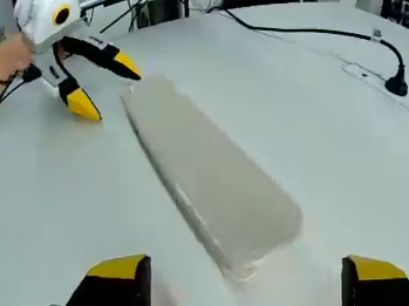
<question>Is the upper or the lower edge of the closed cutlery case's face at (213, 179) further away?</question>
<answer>upper</answer>
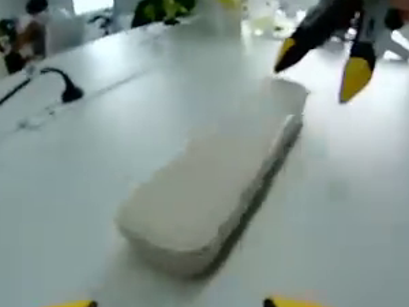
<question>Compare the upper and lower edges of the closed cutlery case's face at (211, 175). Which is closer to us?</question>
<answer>lower</answer>
